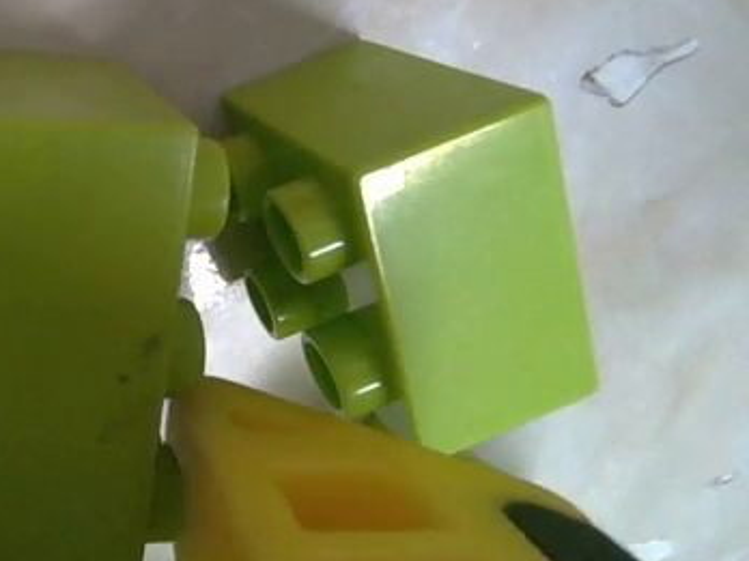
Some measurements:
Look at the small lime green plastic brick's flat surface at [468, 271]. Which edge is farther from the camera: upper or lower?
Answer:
The lower edge.
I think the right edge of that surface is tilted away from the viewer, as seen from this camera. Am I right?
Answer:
Yes.
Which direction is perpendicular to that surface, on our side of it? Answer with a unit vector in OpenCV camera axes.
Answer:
(0.47, 0.40, -0.79)
